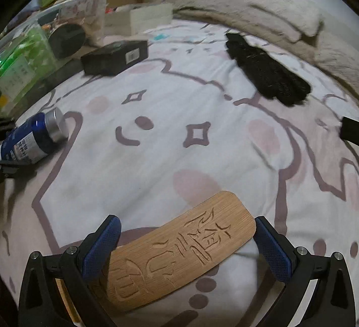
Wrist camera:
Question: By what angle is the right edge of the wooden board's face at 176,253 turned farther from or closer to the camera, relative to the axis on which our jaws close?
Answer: farther from the camera by 3 degrees

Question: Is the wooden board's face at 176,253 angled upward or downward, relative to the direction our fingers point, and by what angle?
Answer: upward by 44 degrees

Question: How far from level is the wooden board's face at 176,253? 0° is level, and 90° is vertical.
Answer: 1 degree

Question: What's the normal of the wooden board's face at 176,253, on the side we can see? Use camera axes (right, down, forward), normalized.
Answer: [0.01, -0.54, -0.84]

